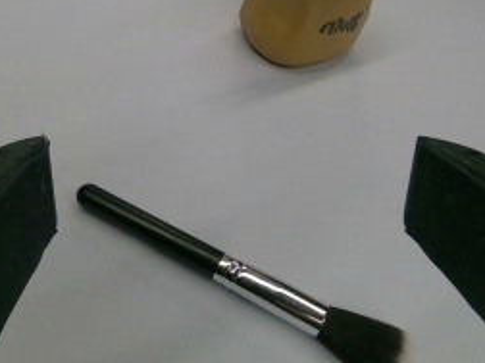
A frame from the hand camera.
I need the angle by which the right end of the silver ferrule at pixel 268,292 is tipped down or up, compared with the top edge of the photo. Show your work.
Ends: right 323,321; left 217,265
Result: Down by 28°.
